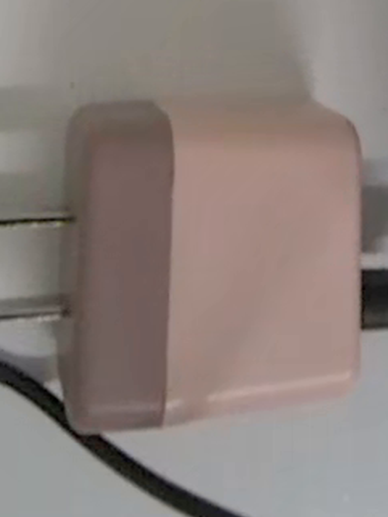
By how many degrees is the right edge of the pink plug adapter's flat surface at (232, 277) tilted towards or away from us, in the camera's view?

Away by 17°

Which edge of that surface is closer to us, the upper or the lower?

Upper

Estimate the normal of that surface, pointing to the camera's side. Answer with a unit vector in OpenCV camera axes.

(0.24, 0.31, -0.92)

